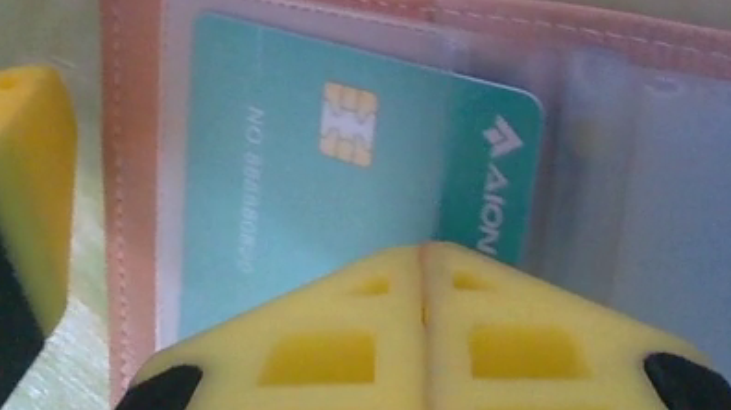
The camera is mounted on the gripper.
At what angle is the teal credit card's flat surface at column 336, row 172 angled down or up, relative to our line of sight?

down by 22°

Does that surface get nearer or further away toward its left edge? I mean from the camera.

further away

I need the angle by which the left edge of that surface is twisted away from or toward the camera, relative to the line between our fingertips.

away by 25°

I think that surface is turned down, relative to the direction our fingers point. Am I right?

no

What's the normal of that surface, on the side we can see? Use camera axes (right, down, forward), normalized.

x=-0.47, y=0.36, z=-0.80

